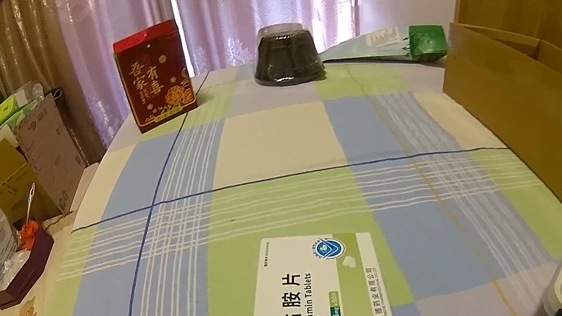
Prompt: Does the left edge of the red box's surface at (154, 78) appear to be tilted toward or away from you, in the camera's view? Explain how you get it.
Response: Normal (right, down, forward): x=0.52, y=0.40, z=-0.75
Result: toward

